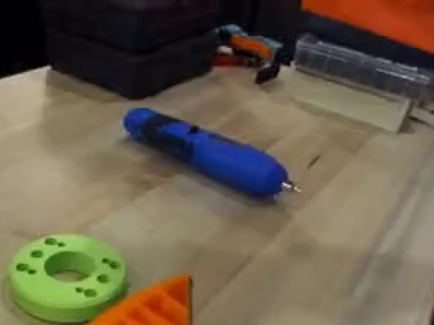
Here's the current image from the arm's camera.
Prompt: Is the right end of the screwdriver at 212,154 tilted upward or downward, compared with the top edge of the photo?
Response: down

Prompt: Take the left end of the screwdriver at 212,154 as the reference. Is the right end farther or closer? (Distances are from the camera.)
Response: closer

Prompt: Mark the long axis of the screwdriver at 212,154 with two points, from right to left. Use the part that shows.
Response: 298,191 and 125,116

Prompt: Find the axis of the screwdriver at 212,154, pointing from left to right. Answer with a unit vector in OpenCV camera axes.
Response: (0.81, 0.36, -0.46)

